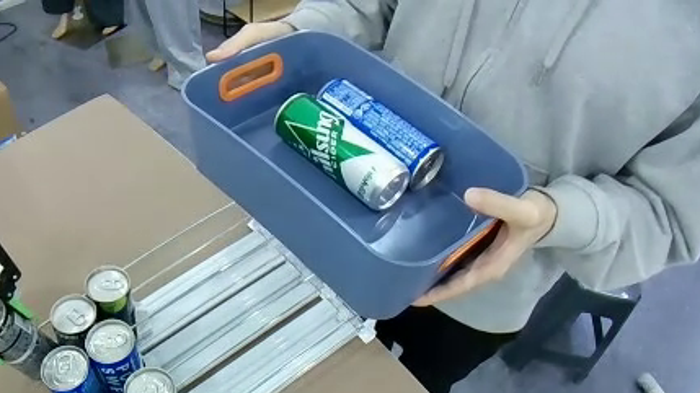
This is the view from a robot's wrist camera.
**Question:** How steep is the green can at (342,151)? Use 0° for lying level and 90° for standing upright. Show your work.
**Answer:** Ends: right (400,197); left (282,107)
Axis, left to right (right, down, forward): [0.72, 0.60, -0.35]
Up: [0.15, -0.67, -0.72]
Result: 2°.

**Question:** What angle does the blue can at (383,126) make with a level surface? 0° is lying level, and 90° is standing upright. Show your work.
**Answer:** Ends: left (325,84); right (440,170)
Axis, right to left (right, down, forward): [-0.72, -0.60, 0.34]
Up: [0.15, -0.67, -0.72]
Result: 3°.

